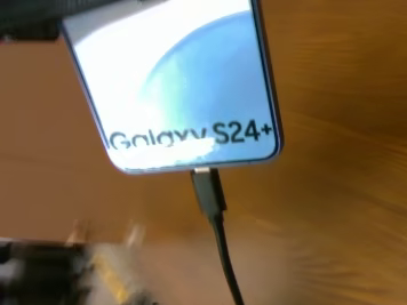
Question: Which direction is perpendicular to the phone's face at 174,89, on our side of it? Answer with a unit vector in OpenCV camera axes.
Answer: [-0.36, 0.28, -0.89]

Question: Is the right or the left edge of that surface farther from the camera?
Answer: left

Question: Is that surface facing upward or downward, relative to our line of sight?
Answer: down

